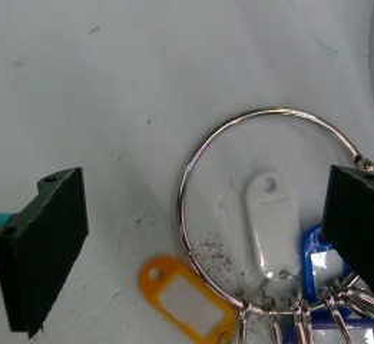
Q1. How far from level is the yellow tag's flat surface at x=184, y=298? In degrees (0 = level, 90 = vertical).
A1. 3 deg.

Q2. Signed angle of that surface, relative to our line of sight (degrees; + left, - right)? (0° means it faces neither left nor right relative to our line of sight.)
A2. -5

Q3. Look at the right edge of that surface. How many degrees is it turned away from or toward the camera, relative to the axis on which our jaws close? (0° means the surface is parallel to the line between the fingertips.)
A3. 2 deg away.

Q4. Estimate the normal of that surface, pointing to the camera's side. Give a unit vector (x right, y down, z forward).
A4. [0.09, 0.04, -1.00]

